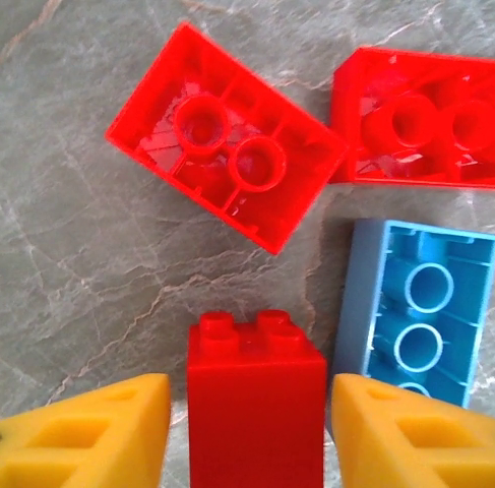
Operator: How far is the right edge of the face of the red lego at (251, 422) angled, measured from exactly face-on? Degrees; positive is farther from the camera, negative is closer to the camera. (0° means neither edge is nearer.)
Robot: 8
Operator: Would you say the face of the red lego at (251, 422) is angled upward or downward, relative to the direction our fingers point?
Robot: Up.
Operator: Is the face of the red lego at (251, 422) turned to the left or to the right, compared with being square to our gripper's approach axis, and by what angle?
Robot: Right by 8°.
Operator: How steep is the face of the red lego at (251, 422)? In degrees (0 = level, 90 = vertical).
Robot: 2°.
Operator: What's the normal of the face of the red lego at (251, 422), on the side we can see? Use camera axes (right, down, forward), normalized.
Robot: x=0.11, y=0.06, z=-0.99
